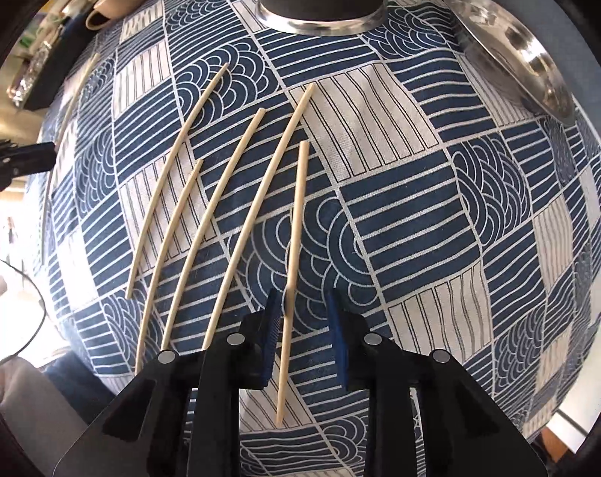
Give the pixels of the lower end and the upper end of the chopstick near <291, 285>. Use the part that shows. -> <279, 427> and <305, 140>
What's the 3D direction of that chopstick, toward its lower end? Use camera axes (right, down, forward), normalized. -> [-0.09, 1.00, 0.02]
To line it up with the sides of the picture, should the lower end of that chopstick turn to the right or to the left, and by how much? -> Turn it right by 5°.
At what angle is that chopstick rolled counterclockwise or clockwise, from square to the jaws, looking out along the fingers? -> CW by 5°.
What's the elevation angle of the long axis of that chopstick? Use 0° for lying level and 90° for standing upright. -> 0°.
